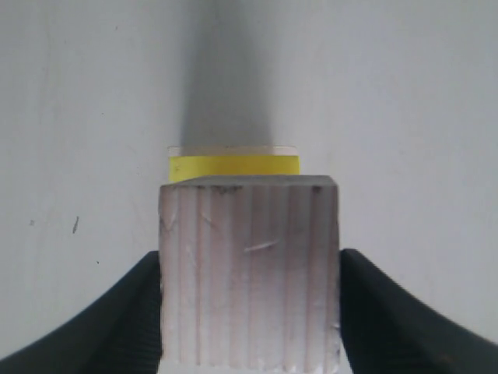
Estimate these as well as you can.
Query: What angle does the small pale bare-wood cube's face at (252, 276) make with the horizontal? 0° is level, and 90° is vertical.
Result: 12°.
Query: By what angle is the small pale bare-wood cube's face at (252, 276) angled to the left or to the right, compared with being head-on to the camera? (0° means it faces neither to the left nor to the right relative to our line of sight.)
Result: Left by 6°.
